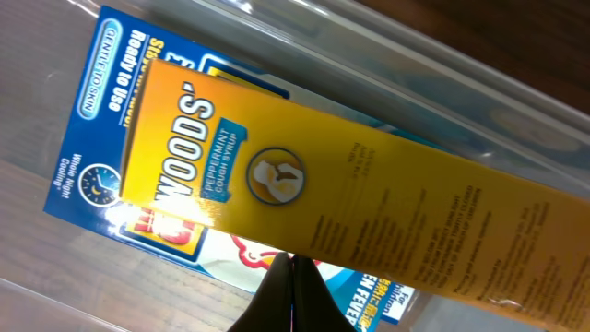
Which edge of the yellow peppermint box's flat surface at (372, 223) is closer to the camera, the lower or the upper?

upper

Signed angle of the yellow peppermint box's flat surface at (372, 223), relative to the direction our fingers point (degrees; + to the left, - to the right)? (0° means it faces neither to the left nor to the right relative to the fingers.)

-1

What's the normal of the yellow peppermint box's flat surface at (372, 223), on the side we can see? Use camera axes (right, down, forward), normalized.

[0.02, 0.12, -0.99]

